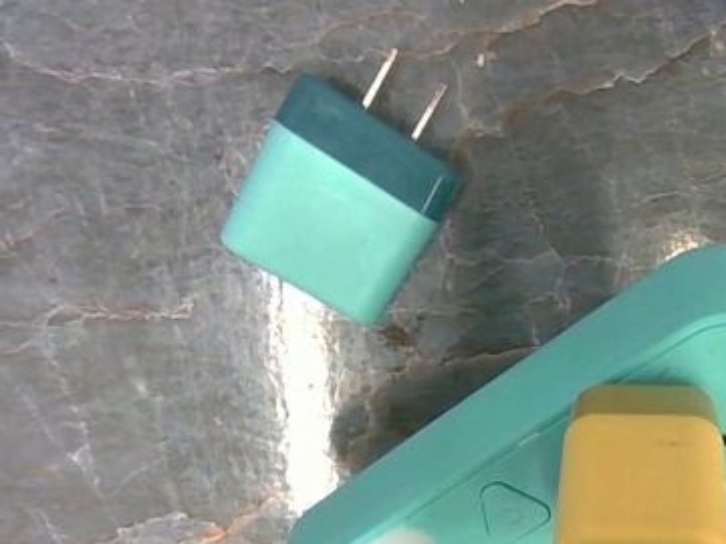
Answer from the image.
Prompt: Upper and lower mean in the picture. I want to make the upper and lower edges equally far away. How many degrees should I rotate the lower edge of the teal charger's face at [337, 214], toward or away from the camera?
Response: Turn it toward the camera by 8 deg

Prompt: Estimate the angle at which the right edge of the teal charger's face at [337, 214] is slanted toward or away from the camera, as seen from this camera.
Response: Toward the camera by 6 deg

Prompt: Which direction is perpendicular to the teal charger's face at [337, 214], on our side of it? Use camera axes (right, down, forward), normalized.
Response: x=-0.08, y=0.20, z=-0.98

